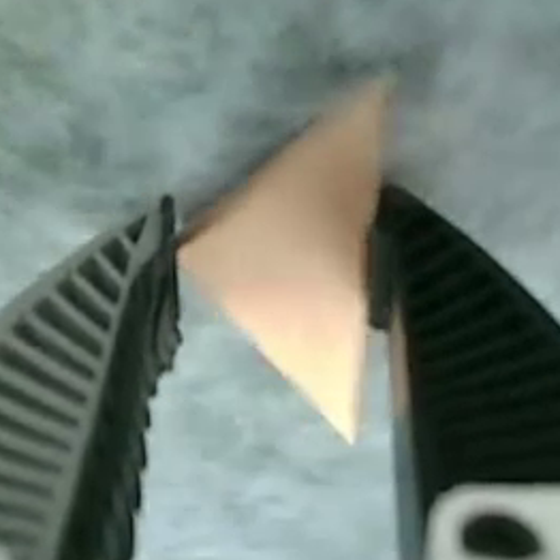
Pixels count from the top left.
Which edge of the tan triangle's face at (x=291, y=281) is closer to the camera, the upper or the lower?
Upper.

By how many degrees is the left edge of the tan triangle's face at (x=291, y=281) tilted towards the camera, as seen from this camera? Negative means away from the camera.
4

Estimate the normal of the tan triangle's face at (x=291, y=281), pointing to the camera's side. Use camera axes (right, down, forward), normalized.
x=0.05, y=0.58, z=-0.81

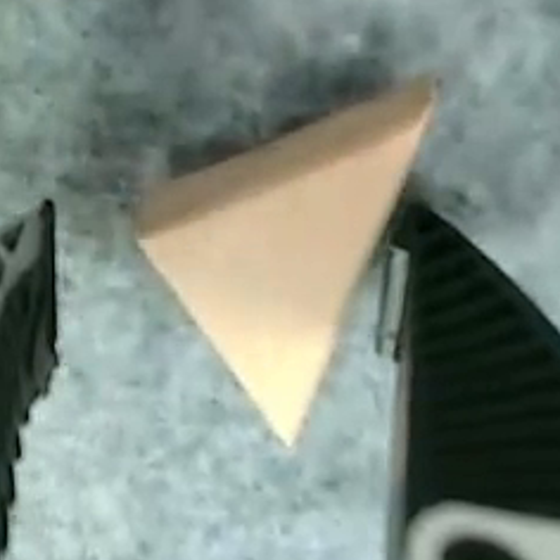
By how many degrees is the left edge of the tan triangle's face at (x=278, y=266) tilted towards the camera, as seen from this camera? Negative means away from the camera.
4

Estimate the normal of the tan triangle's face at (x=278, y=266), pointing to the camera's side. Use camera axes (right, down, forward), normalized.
x=0.06, y=0.54, z=-0.84

